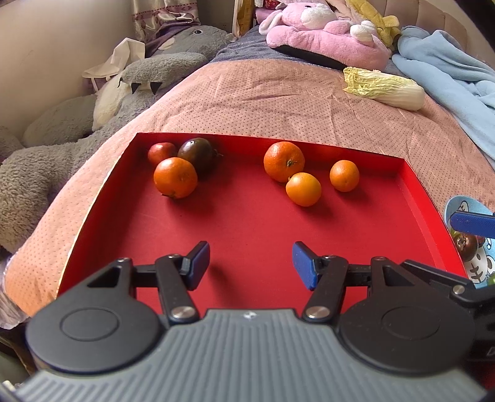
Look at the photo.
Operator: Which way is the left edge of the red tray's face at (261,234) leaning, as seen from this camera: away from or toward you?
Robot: Toward.
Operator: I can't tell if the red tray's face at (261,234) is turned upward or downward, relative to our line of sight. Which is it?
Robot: Up.
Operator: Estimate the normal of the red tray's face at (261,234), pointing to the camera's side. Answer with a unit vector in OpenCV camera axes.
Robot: x=0.10, y=-0.63, z=-0.77
